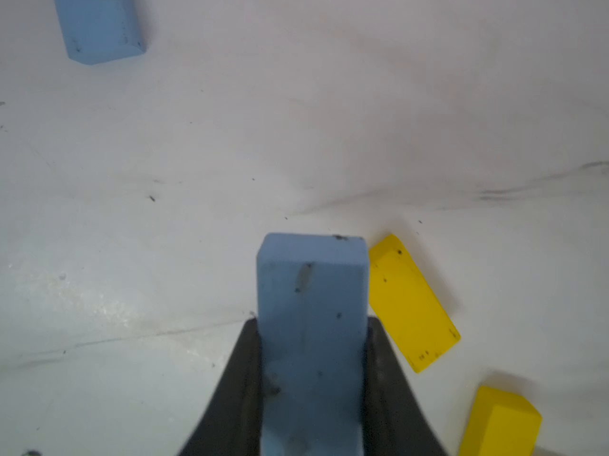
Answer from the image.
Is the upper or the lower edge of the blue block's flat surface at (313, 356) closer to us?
the upper edge

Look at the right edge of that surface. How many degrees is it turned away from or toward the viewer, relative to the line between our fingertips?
away from the viewer by 1 deg

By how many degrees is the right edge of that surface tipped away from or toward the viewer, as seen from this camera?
away from the viewer by 2 deg

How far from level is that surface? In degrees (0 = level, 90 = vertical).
6 deg

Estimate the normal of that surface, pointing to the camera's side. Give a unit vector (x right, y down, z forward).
[0.00, 0.26, -0.96]

